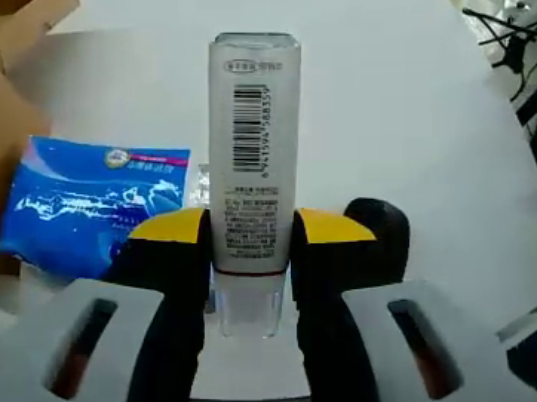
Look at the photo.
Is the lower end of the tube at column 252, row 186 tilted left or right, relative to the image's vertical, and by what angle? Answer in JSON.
{"direction": "left", "degrees": 2}
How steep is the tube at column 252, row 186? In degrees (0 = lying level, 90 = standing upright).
45°
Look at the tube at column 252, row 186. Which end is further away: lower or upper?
The lower end
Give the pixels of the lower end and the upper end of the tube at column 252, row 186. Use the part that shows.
column 245, row 336 and column 256, row 33
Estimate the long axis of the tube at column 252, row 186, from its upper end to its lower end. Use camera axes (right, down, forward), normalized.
[-0.04, 0.87, 0.49]
